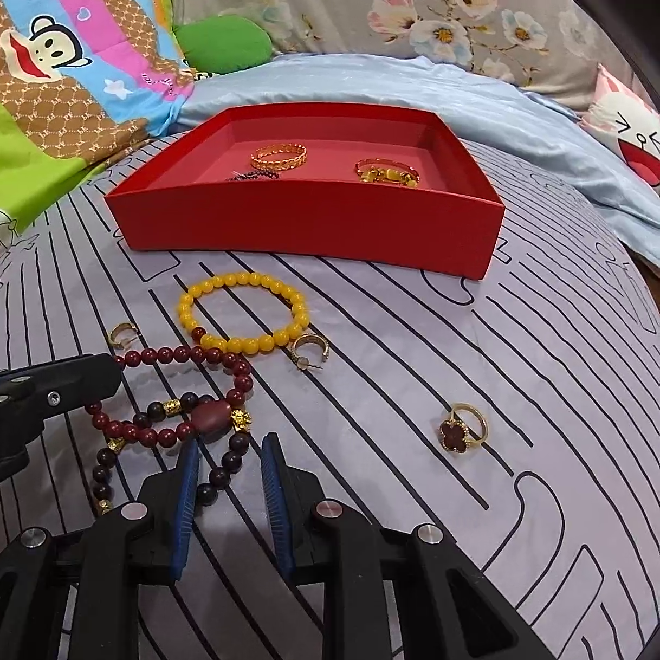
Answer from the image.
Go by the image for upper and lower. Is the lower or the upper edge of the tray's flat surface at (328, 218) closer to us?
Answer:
Upper
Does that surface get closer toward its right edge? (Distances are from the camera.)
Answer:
Yep
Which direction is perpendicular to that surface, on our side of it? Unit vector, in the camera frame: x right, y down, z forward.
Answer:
x=-0.16, y=0.77, z=-0.61
